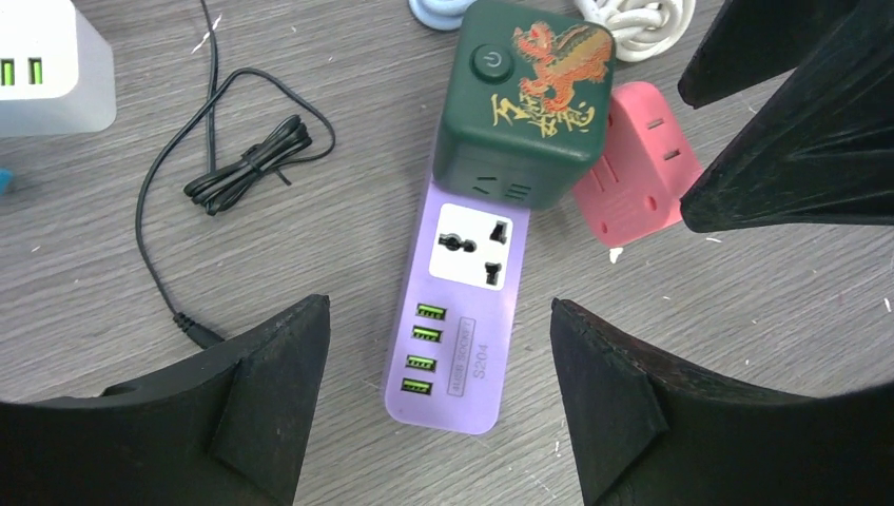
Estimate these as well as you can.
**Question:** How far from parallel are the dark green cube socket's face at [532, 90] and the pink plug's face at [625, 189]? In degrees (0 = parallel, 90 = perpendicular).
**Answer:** 87°

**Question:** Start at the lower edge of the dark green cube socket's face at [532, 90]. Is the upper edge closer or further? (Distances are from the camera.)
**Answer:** further

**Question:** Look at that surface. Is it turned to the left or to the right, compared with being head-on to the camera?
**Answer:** to the right

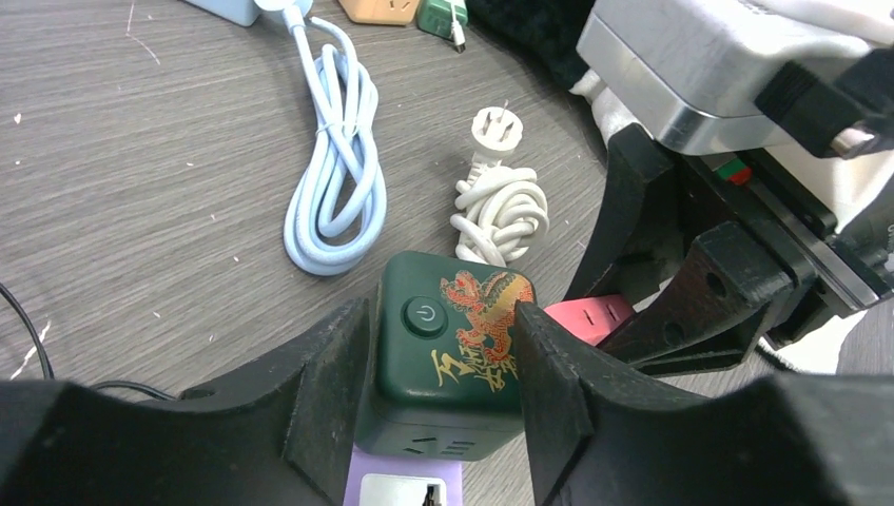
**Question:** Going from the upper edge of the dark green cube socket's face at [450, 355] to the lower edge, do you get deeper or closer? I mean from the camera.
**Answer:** closer

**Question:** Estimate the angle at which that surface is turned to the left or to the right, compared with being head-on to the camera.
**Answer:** to the right by 18°

